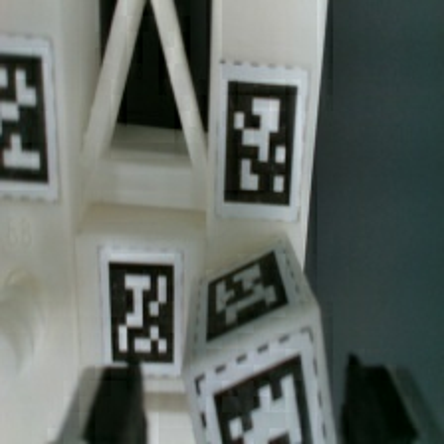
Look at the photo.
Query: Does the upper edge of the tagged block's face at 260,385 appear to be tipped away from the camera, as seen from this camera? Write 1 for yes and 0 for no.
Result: 0
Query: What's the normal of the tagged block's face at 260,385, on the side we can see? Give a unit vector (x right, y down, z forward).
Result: (0.02, 0.27, -0.96)
